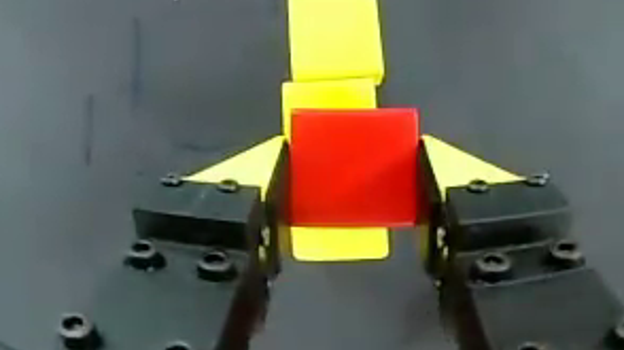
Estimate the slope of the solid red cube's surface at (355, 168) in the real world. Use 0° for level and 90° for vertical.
3°

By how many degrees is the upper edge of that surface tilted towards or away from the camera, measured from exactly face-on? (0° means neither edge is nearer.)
towards by 7°

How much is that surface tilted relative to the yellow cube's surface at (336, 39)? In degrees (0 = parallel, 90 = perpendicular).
3°

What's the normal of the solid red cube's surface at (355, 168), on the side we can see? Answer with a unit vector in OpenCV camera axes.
(-0.08, 0.13, -0.99)

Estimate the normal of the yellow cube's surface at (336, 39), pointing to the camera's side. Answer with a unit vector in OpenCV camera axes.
(-0.11, 0.10, -0.99)

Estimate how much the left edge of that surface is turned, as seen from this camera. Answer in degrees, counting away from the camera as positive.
3

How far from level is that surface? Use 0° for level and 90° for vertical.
1°

